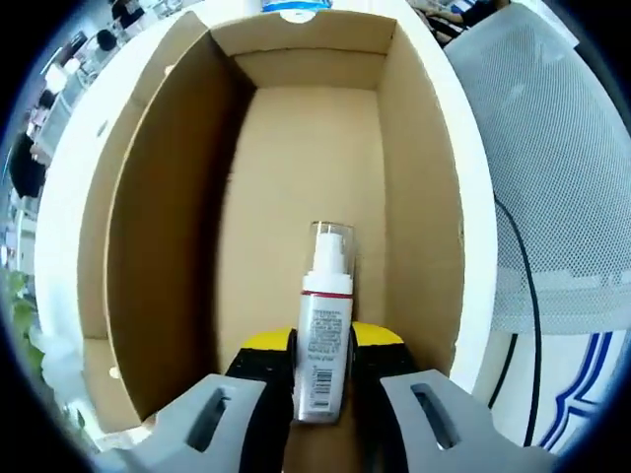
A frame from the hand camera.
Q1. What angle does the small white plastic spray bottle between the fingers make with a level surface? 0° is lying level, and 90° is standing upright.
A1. 13°

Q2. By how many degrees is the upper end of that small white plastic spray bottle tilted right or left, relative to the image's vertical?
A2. Right by 5°

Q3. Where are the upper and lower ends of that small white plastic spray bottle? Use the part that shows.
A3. column 333, row 224 and column 315, row 424

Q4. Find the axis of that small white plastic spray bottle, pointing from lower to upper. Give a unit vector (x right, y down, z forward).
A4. (0.10, -0.93, 0.35)

